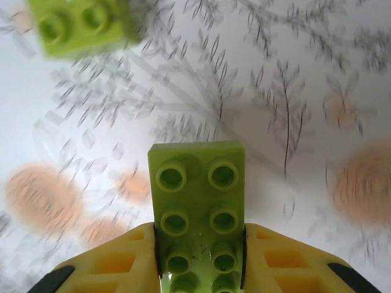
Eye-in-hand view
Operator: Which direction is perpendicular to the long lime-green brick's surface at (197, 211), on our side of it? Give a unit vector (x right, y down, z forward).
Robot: [-0.01, 0.21, -0.98]
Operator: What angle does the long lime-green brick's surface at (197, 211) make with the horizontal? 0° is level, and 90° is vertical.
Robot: 6 degrees
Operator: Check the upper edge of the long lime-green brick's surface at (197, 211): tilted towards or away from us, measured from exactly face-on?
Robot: Towards
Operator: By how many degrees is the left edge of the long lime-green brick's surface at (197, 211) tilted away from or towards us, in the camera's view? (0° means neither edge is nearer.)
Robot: 0 degrees
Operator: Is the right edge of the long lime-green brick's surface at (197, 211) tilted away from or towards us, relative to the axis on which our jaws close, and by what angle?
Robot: 0 degrees
